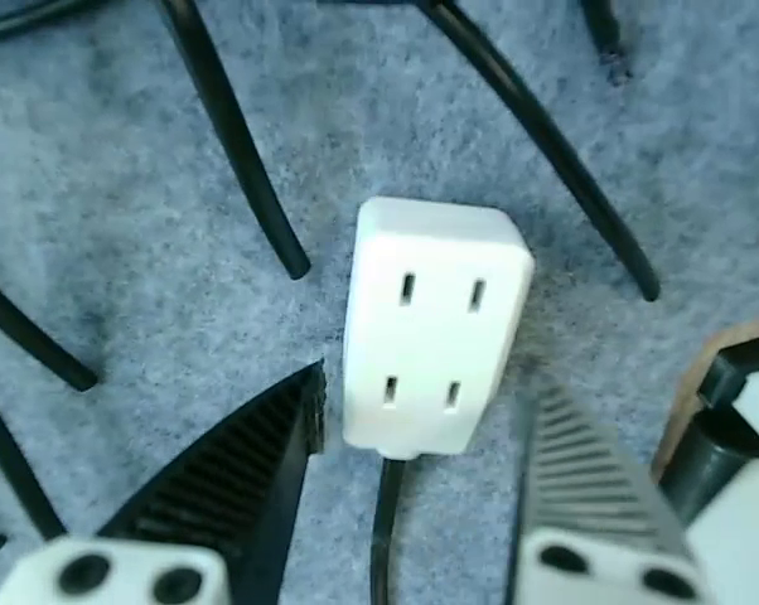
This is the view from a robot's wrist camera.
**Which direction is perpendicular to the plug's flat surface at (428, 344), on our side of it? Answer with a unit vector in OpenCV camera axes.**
(0.01, 0.44, -0.90)

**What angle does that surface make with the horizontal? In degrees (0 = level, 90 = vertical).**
3°

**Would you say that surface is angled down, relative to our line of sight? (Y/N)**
Y

